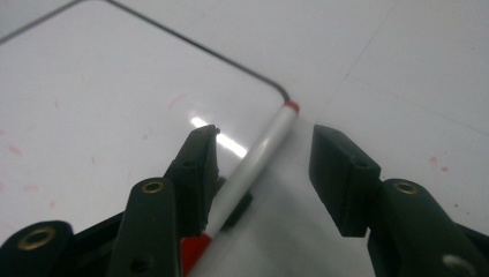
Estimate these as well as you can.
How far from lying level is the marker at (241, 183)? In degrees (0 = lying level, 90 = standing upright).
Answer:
0 degrees
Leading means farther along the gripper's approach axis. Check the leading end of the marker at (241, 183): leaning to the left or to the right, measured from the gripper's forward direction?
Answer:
right
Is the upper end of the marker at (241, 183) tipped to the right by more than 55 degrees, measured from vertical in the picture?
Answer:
no
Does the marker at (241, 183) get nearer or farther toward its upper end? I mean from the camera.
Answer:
farther
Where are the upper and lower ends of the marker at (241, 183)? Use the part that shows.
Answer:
(294, 102) and (181, 273)
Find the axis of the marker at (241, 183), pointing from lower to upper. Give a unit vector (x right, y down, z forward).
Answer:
(0.52, -0.73, 0.45)
